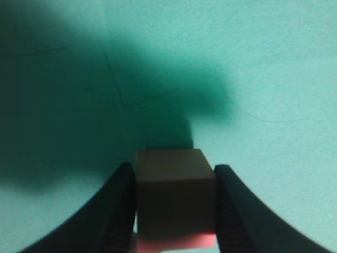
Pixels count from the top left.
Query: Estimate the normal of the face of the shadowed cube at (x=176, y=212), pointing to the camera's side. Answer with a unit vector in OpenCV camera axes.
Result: x=0.12, y=0.15, z=-0.98
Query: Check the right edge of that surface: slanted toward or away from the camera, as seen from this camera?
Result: Away from the camera.
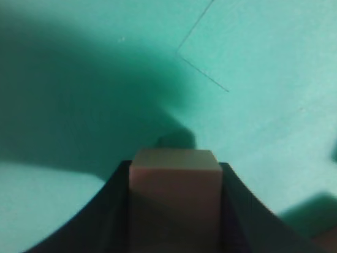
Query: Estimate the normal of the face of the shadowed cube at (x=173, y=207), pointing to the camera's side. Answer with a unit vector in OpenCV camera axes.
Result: x=-0.04, y=0.23, z=-0.97
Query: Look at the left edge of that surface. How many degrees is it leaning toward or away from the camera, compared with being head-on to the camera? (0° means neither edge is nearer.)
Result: Away from the camera by 1°.
